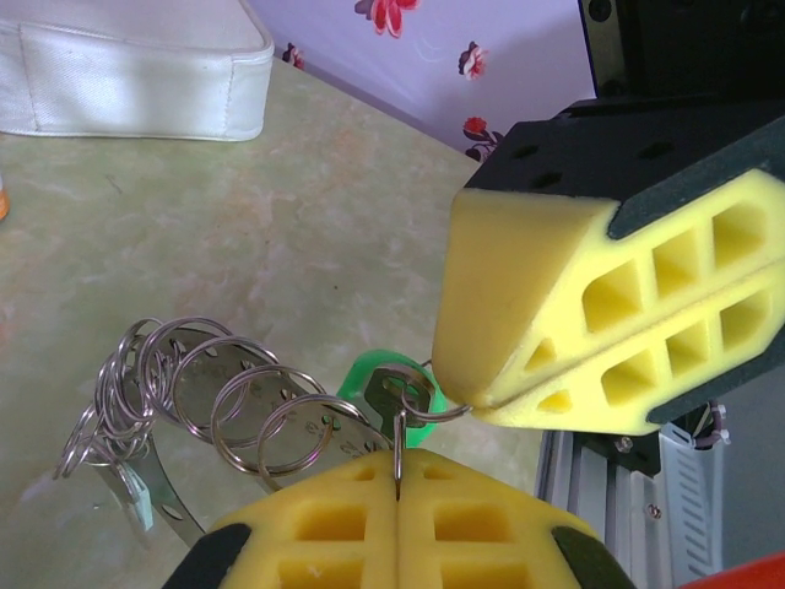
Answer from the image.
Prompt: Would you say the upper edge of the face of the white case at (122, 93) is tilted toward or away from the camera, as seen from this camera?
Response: Toward

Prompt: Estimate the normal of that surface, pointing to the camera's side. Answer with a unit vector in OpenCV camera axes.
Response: (0.45, 0.73, -0.51)

